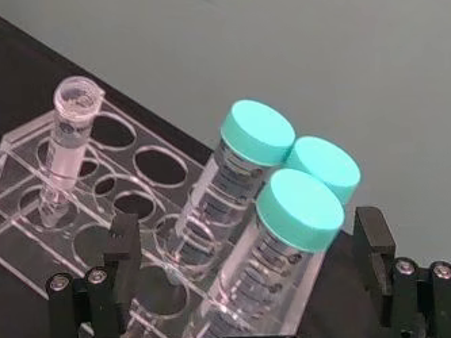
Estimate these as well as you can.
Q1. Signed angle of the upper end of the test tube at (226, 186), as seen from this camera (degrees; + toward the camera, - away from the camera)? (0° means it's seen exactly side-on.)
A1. 33

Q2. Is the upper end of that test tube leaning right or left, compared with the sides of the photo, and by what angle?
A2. 29 degrees right

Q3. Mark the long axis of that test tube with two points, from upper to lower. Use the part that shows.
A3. (271, 107) and (178, 271)

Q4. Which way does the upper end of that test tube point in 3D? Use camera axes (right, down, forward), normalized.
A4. [0.43, -0.75, -0.51]

